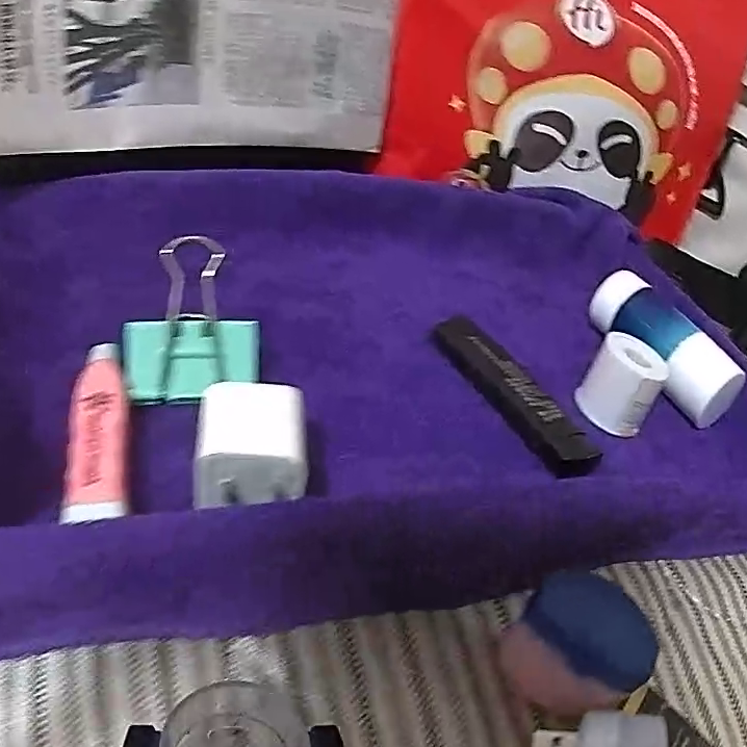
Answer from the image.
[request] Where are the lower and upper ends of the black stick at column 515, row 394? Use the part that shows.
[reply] column 586, row 471 and column 440, row 320
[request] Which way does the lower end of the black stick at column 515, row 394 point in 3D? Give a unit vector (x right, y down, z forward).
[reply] (0.55, 0.61, -0.58)
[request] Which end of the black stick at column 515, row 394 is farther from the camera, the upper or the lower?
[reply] upper
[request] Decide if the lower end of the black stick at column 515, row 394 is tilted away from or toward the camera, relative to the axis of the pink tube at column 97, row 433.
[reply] away
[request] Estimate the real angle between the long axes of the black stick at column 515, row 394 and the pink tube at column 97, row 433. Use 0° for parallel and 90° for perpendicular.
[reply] 19 degrees
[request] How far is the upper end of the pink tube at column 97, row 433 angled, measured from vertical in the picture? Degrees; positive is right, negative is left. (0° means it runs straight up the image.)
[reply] 2
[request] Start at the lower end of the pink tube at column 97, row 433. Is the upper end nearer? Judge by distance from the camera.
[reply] no
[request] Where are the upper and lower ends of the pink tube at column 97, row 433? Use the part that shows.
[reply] column 102, row 344 and column 95, row 523
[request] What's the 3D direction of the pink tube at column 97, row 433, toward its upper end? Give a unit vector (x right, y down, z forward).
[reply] (-0.26, -0.61, 0.75)
